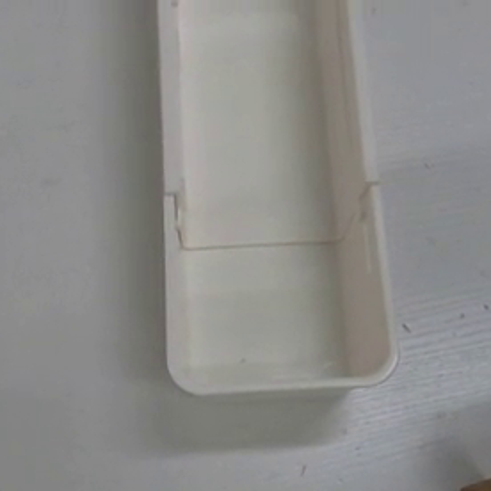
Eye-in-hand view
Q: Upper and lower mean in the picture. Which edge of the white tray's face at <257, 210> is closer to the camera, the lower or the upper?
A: lower
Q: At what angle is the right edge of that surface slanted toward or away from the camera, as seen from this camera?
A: away by 5°
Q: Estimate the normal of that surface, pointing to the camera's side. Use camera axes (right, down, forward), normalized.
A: x=0.06, y=-0.43, z=-0.90
